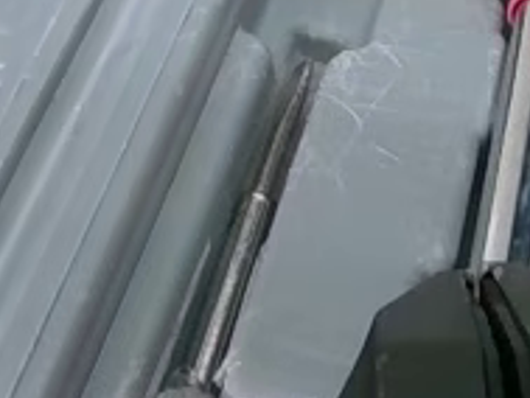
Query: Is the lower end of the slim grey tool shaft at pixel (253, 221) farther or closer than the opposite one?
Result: Closer
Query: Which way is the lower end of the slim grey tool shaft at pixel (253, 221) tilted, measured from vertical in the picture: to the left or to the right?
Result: Left
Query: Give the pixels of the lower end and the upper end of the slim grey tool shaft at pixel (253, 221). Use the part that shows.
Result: (194, 383) and (310, 62)
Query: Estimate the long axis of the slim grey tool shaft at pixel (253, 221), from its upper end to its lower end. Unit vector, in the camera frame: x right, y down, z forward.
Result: (-0.28, 0.79, -0.55)
